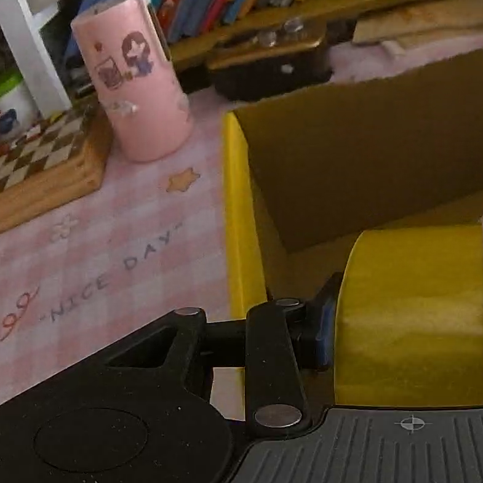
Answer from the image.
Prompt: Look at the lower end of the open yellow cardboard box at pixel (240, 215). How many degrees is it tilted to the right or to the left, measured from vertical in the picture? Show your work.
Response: Ends: lower (251, 316); upper (235, 112)
Result: To the right by 4°

